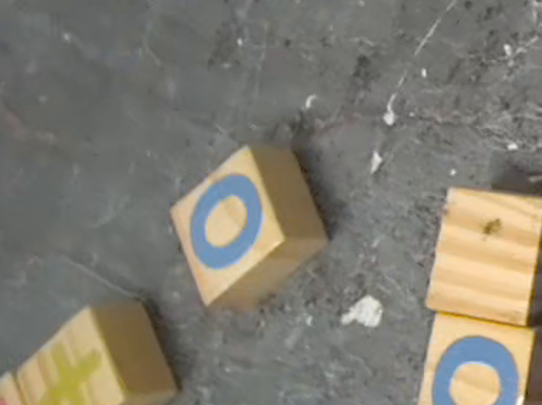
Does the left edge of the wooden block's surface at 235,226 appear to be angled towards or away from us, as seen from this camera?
away from us
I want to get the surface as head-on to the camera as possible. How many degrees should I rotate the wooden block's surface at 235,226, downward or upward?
turn it downward by 6°
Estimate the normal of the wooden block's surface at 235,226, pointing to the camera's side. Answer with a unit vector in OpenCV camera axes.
(-0.78, -0.08, -0.62)
